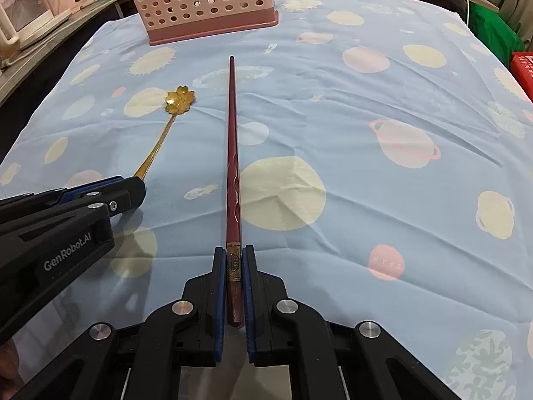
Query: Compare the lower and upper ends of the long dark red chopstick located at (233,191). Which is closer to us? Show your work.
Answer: Ends: lower (234,326); upper (231,56)
Axis, upper to lower (right, down, forward): x=0.08, y=0.82, z=-0.56
Result: lower
